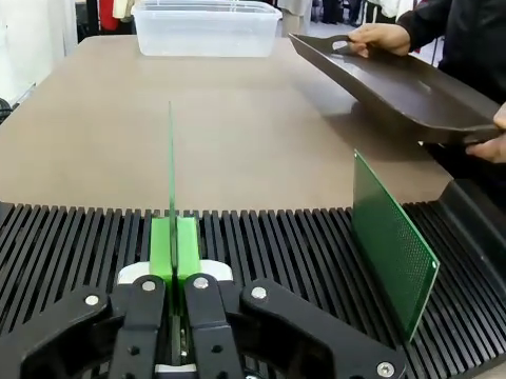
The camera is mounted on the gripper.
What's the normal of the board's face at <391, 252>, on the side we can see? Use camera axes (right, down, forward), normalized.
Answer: [-0.98, 0.20, -0.07]
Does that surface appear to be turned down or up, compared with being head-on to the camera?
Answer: down
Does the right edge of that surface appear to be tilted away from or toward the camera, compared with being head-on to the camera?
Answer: toward
